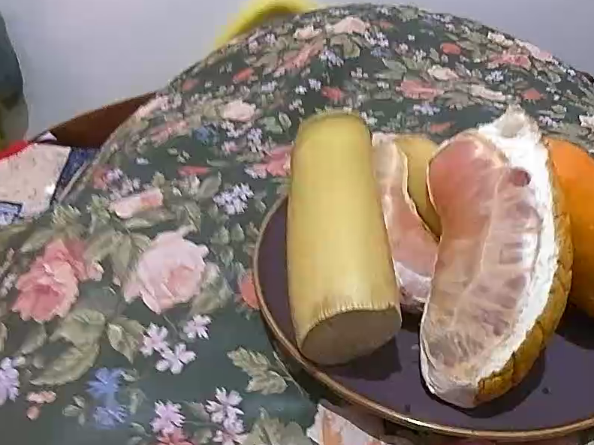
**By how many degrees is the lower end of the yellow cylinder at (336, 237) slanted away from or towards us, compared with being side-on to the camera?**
44° towards

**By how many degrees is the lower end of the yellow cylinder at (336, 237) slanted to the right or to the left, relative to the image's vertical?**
4° right

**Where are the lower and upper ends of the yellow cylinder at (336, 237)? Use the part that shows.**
(349, 364) and (331, 110)

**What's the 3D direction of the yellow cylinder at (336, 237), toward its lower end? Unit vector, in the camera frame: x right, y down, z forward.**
(0.02, 0.74, -0.67)

